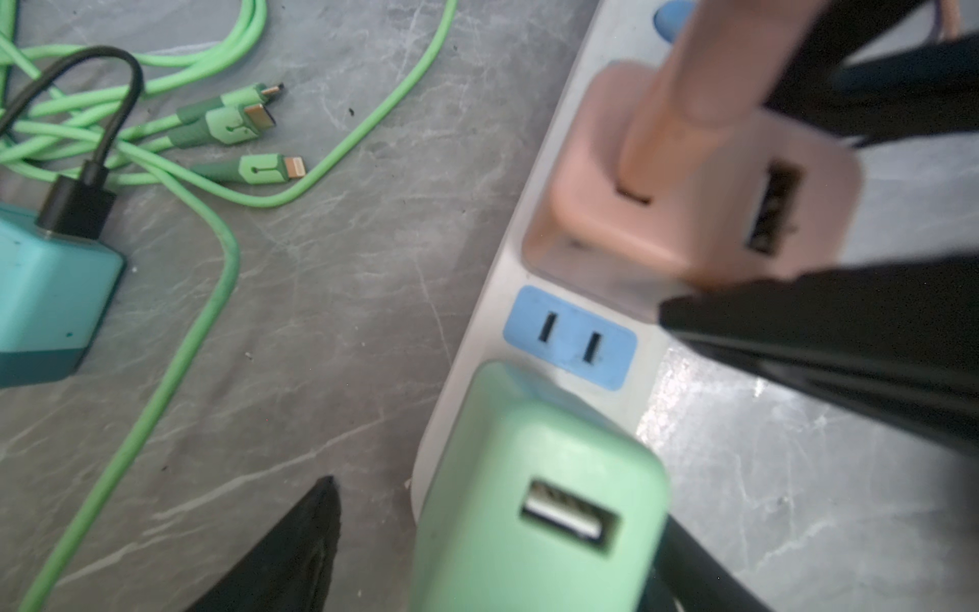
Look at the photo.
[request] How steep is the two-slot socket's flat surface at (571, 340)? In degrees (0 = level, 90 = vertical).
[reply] 4 degrees.
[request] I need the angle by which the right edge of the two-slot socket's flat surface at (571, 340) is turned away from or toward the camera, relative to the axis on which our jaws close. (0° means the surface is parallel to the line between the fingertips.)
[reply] Toward by 2 degrees.
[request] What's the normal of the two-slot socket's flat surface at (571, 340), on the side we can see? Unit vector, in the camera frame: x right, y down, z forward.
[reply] (0.01, 0.00, -1.00)
